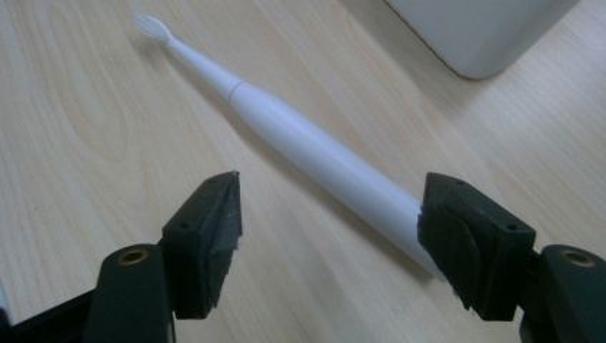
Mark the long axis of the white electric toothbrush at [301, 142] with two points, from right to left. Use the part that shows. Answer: [456, 264] and [134, 12]
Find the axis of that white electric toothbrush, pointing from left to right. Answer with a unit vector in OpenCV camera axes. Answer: x=0.76, y=0.62, z=-0.19
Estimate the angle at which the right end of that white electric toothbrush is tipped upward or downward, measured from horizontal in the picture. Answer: 38 degrees down
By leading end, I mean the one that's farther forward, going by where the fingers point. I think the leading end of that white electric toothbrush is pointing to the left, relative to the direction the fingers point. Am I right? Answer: Yep
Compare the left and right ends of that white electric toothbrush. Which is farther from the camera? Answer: Left
